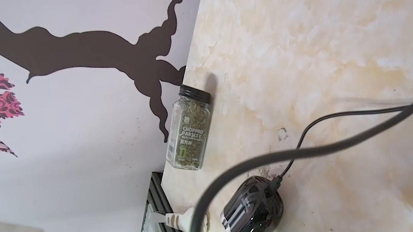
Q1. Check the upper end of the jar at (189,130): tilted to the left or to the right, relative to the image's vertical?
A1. Right.

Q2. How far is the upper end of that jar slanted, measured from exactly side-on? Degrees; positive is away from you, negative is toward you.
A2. -4

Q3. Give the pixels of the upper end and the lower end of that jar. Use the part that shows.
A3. (196,88) and (182,169)

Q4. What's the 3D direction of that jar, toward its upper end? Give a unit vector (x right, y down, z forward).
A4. x=0.22, y=-0.98, z=0.00

